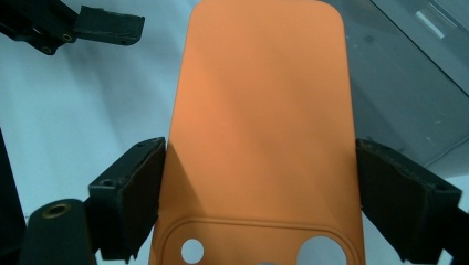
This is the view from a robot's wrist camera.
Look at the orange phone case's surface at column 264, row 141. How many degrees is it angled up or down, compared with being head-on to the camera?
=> Up by 15°
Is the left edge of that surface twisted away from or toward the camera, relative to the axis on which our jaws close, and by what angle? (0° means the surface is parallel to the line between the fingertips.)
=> Away by 2°
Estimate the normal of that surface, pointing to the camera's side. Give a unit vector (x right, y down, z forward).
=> x=-0.02, y=-0.30, z=-0.95
